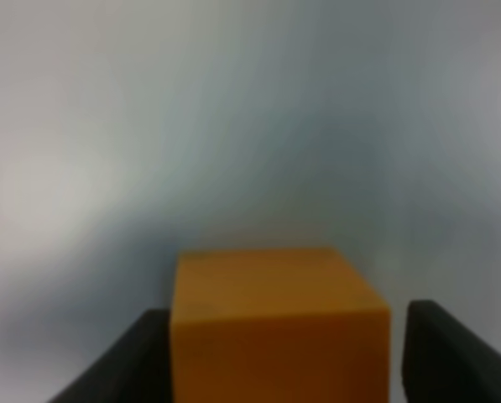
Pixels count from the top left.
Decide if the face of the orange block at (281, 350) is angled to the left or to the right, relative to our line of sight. to the right
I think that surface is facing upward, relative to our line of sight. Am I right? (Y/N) N
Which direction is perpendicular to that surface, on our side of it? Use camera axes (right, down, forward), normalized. [0.10, 0.11, -0.99]
